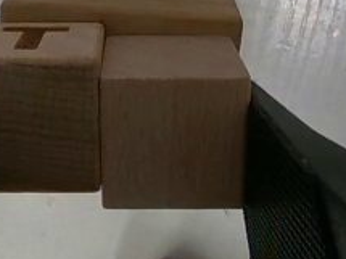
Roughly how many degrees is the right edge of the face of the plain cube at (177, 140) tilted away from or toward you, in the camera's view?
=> Away by 4°.
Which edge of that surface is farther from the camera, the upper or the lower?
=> Lower.
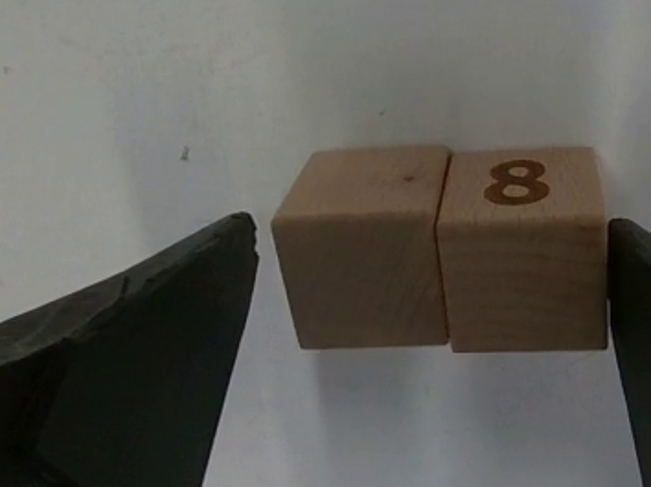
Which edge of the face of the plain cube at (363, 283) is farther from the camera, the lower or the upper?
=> Lower.
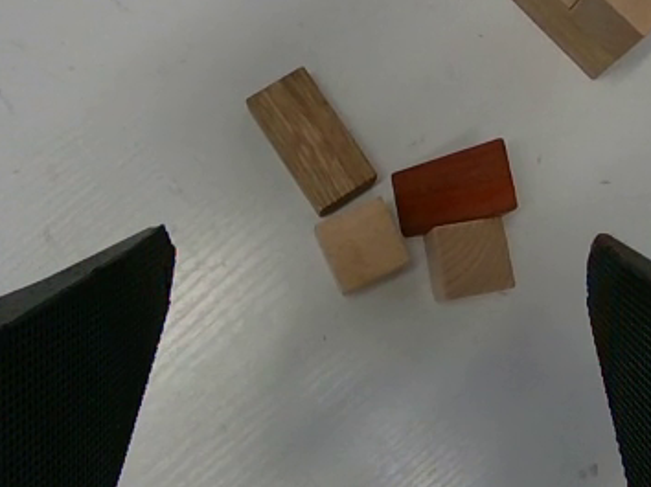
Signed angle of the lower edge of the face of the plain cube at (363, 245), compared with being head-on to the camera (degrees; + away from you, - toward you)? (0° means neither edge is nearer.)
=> -3
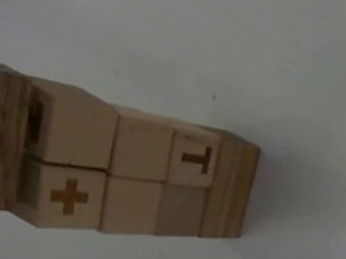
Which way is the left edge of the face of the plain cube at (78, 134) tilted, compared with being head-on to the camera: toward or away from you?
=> Toward.
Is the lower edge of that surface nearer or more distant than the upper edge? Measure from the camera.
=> More distant.
